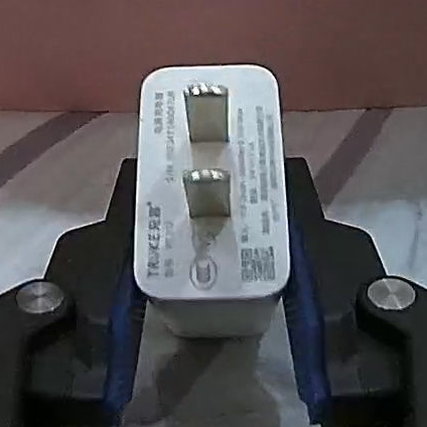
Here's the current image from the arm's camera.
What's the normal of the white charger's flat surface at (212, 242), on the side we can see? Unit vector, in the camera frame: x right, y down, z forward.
(-0.05, -0.30, -0.95)
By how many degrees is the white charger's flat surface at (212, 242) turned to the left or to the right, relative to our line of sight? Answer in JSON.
{"direction": "left", "degrees": 3}
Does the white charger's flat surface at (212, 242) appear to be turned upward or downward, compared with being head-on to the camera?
Up.
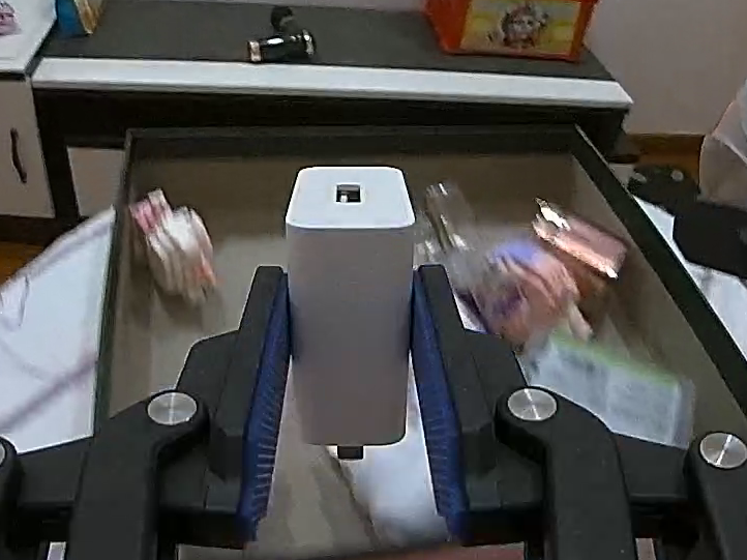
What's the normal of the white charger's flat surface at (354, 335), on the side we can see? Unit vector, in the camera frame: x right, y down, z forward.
(0.05, 0.50, -0.86)
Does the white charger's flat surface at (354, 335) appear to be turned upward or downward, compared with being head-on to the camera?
Down.
